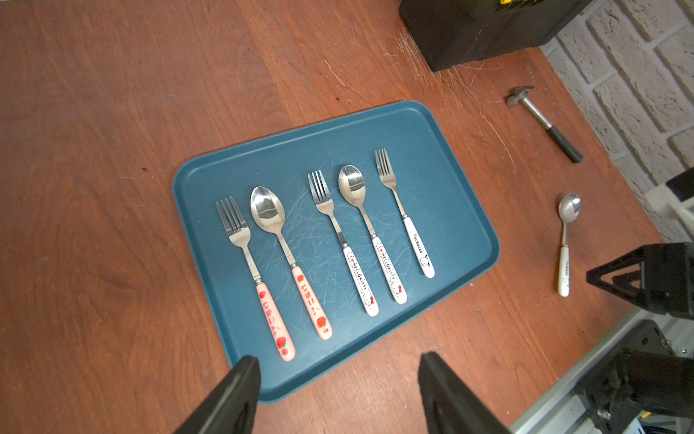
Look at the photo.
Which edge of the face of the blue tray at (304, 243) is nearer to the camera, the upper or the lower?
Lower.
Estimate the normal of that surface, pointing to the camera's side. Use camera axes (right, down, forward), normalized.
x=0.26, y=-0.29, z=-0.92
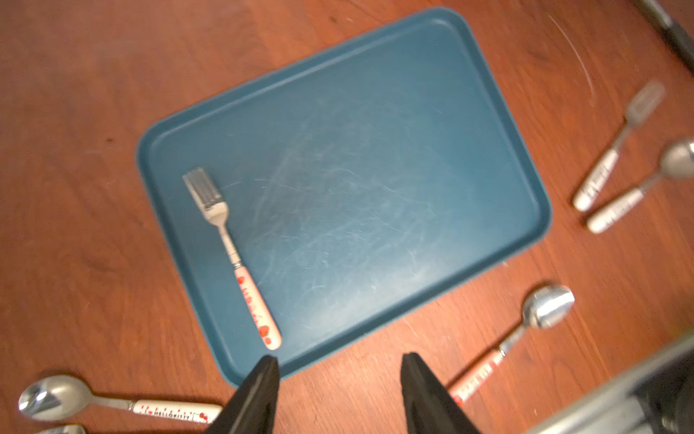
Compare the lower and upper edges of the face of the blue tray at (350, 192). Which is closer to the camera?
Lower.
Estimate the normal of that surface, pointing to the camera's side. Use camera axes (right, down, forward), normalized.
x=0.08, y=-0.09, z=-0.99
